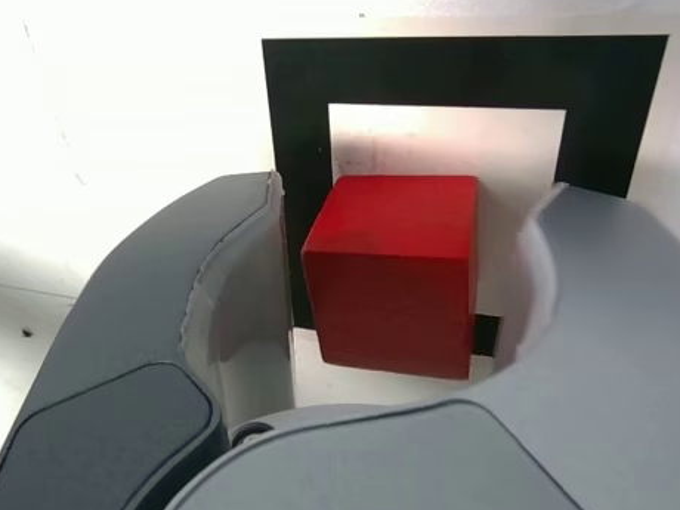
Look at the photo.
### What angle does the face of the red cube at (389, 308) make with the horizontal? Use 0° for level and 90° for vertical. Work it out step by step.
Normal (right, down, forward): x=-0.24, y=0.54, z=-0.80
Up: x=-0.23, y=0.57, z=-0.79
Result: 2 degrees

